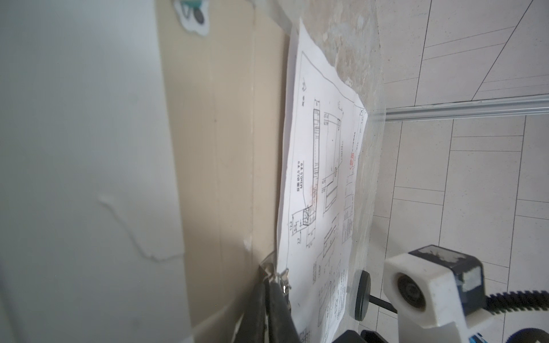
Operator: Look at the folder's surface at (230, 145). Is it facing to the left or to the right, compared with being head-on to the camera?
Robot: Right.
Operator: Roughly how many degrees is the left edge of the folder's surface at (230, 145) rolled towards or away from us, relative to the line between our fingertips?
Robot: 52° towards.
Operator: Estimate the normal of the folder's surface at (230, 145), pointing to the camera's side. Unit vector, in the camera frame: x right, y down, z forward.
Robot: (0.82, 0.10, -0.56)
